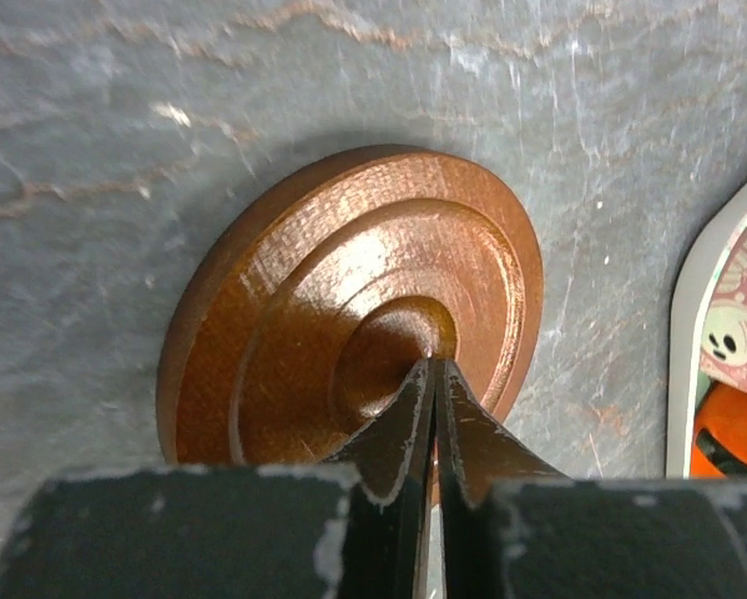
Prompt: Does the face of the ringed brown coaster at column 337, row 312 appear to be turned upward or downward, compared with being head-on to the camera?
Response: down

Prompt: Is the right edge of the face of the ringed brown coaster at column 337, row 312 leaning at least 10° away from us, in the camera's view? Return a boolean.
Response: true

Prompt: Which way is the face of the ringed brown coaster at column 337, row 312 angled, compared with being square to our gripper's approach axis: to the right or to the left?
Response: right

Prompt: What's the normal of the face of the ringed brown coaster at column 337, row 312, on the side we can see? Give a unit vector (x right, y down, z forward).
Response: x=0.57, y=0.37, z=-0.73

